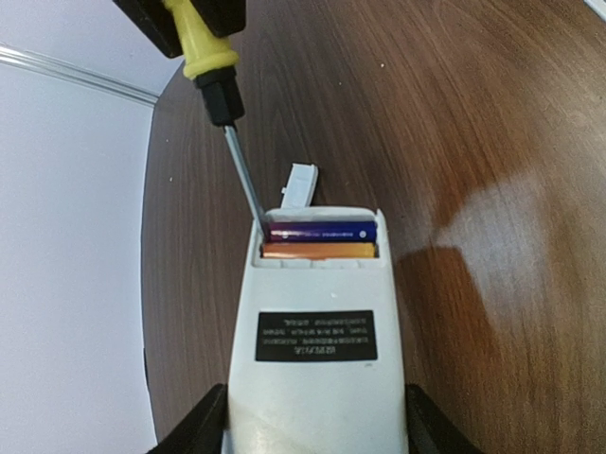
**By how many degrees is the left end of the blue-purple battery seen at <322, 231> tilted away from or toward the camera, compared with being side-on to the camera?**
1 deg away.

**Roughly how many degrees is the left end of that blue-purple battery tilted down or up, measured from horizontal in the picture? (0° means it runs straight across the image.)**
1 deg down.

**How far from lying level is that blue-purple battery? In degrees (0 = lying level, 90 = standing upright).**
40 deg.

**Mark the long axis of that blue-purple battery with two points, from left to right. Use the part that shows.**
<269, 232> and <376, 231>

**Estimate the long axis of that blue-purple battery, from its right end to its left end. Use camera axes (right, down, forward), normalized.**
[-1.00, 0.01, 0.08]

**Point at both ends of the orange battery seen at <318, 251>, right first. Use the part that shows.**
<374, 250> and <262, 250>

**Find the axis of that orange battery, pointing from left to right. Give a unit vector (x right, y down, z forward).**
[1.00, 0.00, -0.05]

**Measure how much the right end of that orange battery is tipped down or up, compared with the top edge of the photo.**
0 deg.

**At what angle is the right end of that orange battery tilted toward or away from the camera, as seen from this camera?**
0 deg.

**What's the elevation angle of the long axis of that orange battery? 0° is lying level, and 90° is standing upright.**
42 deg.

